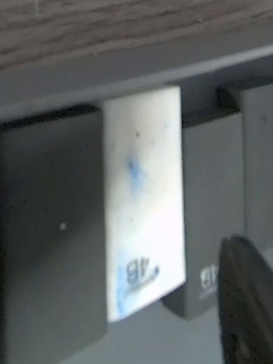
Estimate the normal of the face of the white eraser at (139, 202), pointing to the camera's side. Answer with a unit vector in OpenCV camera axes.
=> (0.66, 0.28, -0.69)
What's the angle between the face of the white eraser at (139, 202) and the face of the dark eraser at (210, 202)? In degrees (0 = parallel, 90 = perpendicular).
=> 1°
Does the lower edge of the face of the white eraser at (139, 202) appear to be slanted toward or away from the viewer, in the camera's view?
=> Away
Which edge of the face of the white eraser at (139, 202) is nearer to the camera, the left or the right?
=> Left
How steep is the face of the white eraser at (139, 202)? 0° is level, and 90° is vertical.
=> 3°
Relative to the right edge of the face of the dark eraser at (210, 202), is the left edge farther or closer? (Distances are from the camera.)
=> Closer
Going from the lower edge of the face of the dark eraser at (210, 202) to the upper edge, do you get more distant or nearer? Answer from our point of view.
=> Nearer
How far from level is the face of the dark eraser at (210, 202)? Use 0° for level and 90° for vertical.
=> 2°
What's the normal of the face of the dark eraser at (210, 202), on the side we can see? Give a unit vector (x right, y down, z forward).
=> (0.68, 0.27, -0.68)
